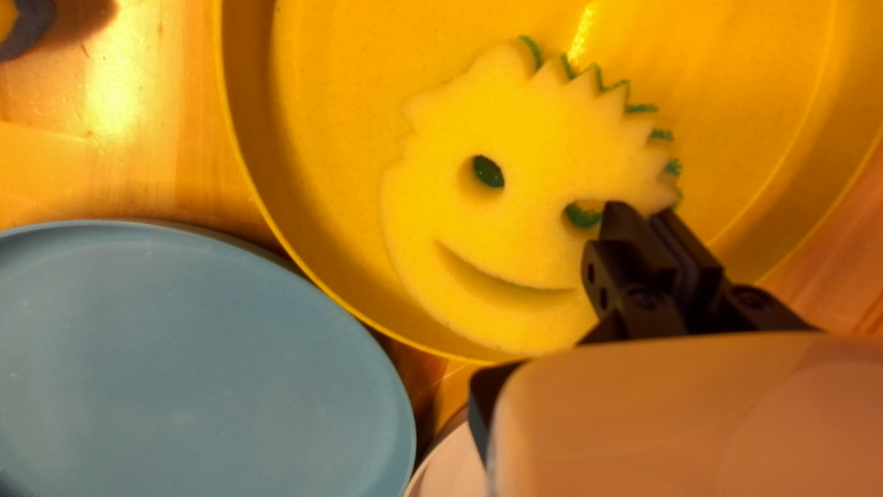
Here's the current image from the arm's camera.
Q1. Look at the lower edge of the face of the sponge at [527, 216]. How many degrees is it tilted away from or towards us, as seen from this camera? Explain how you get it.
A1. Normal (right, down, forward): x=-0.23, y=0.34, z=-0.91
Result: Away from us by 16°.

